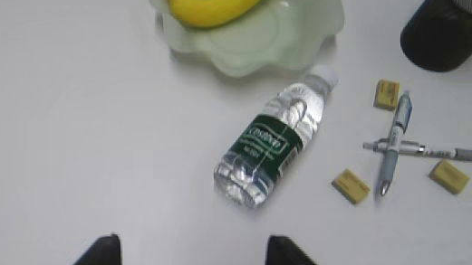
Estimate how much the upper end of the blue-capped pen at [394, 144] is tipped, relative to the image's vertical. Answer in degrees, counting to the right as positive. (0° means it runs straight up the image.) 14
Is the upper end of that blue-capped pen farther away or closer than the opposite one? Farther away
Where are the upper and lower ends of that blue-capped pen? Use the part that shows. [408, 91] and [381, 195]
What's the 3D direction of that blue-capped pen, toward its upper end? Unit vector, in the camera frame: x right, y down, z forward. (0.36, -0.74, 0.57)
